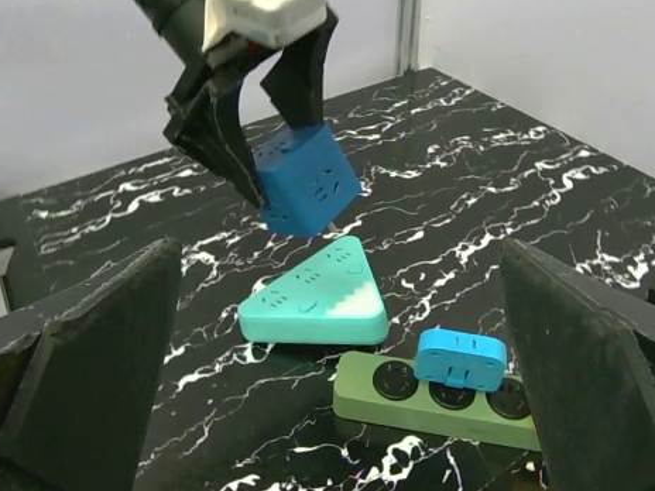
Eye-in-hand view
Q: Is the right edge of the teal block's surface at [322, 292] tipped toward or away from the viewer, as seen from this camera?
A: toward
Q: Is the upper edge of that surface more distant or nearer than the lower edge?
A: more distant
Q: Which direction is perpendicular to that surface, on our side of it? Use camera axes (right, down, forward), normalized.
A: x=-0.14, y=-0.82, z=-0.56
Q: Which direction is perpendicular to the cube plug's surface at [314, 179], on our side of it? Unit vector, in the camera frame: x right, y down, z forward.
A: x=0.59, y=0.08, z=-0.80
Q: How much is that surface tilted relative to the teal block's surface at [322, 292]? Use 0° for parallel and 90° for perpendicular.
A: 72 degrees
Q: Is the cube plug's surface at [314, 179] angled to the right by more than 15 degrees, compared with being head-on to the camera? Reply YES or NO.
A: YES
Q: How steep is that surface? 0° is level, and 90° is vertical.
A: 62 degrees
